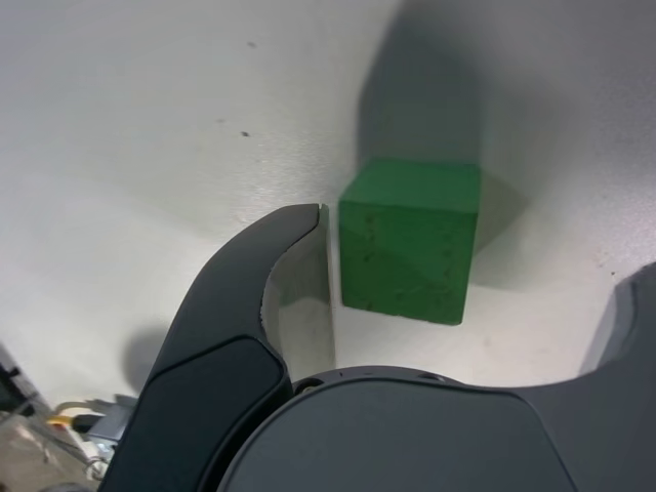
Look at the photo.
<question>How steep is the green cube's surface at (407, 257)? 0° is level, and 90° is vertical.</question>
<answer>9 deg</answer>
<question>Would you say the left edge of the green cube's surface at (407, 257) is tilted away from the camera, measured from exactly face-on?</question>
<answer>yes</answer>
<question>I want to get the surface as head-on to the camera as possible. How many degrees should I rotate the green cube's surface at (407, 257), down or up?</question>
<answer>turn it up by 23 deg</answer>
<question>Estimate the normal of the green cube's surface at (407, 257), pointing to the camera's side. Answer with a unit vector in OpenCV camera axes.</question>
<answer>[-0.34, 0.35, -0.87]</answer>
